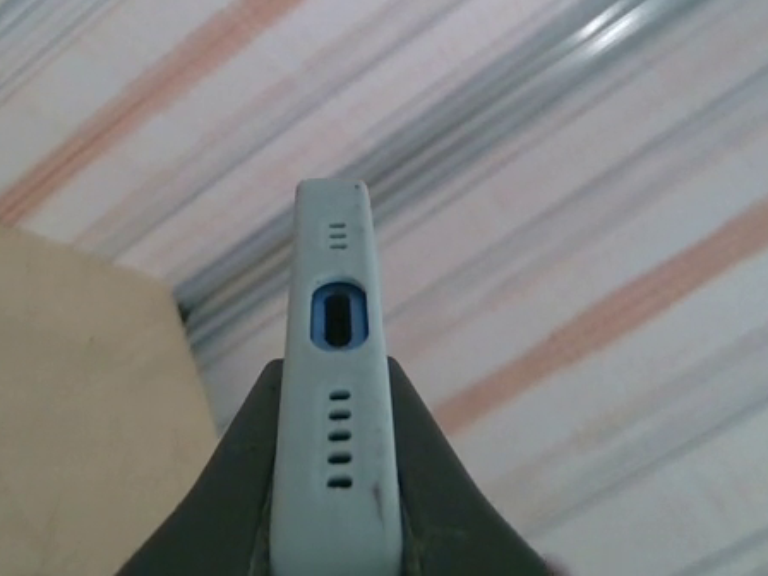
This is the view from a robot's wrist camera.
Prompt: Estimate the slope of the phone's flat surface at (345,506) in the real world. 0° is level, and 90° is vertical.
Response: 59°

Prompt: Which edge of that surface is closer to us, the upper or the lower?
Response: Lower

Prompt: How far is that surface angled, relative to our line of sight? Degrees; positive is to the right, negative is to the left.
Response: -3

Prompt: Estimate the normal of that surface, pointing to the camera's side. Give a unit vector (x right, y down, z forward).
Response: [-0.02, -0.74, -0.67]

